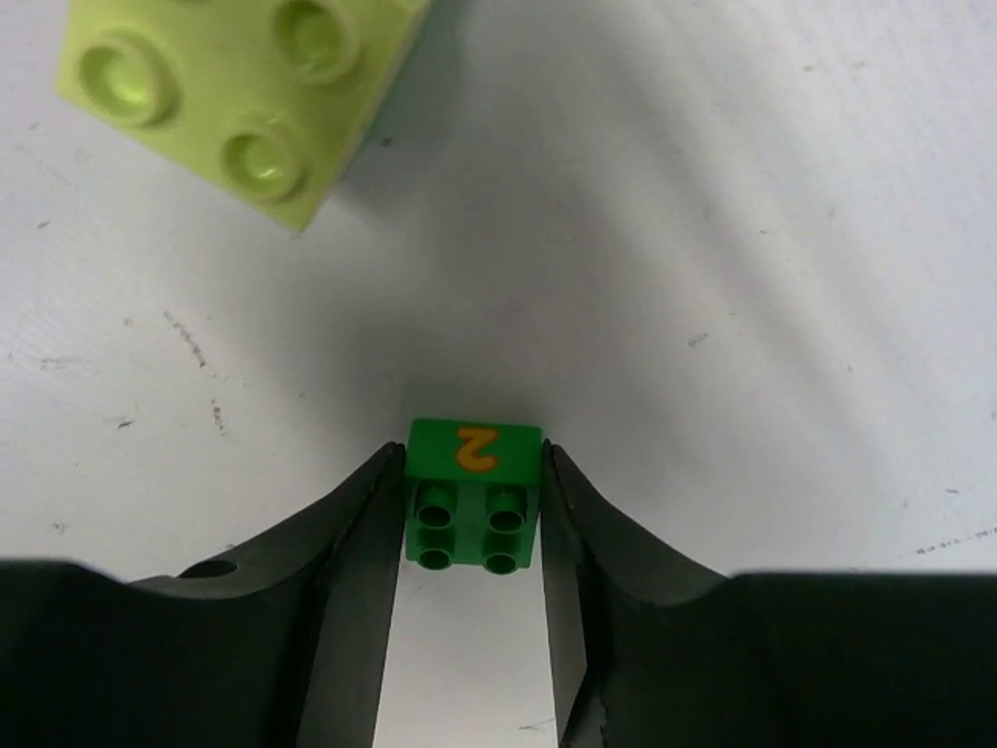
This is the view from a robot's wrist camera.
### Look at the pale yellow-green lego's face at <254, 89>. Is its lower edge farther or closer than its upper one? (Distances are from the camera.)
Farther

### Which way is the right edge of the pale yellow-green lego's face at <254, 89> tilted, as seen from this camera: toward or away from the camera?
Toward the camera

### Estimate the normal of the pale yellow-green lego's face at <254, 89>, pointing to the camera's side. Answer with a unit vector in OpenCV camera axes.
[-0.07, 0.57, -0.82]

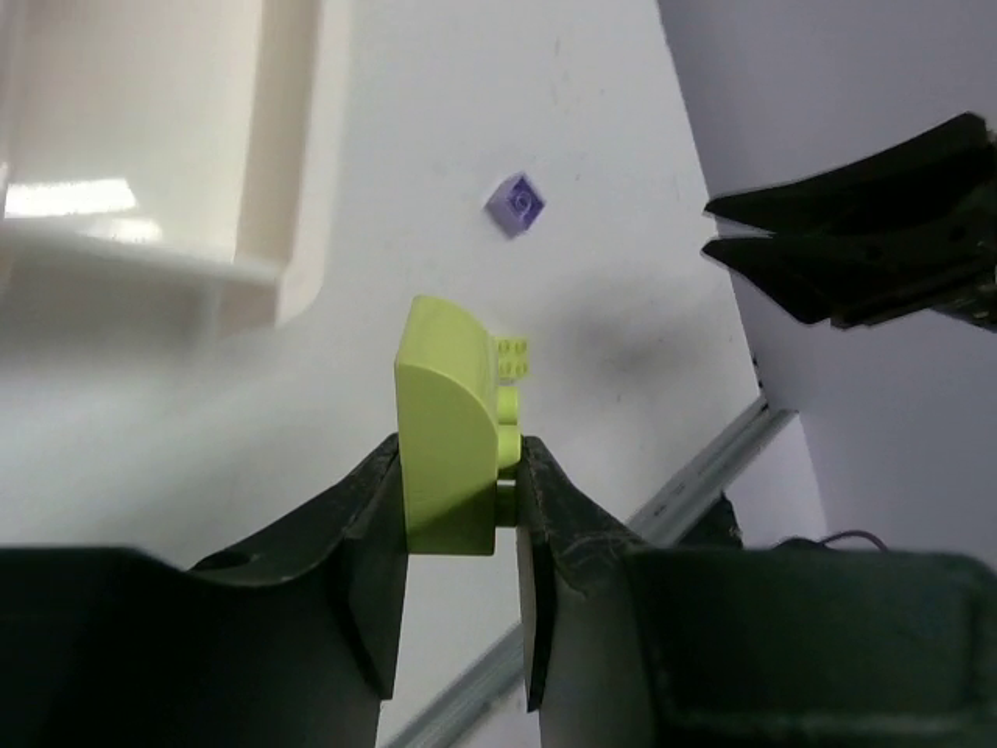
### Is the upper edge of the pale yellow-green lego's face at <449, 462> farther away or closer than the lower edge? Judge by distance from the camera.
Closer

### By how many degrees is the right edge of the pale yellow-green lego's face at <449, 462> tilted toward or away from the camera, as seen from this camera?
0°

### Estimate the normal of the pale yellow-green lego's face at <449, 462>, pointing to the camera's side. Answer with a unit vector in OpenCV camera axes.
[0.06, 0.46, -0.89]

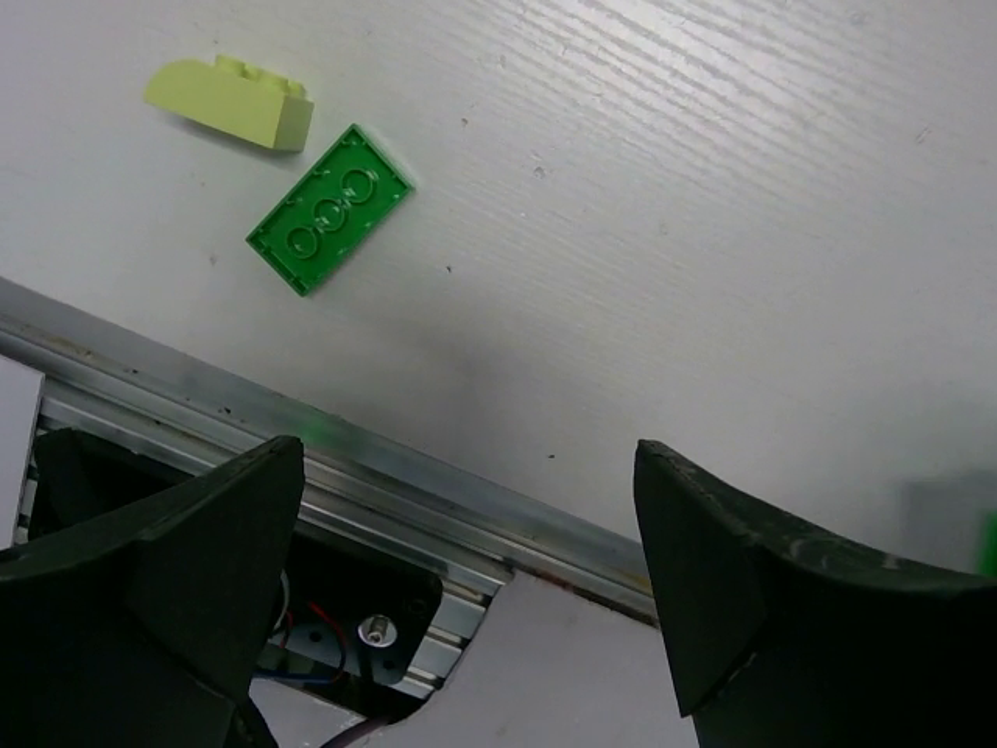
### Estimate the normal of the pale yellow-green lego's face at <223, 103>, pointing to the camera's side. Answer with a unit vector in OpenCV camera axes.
[-0.02, 0.28, -0.96]

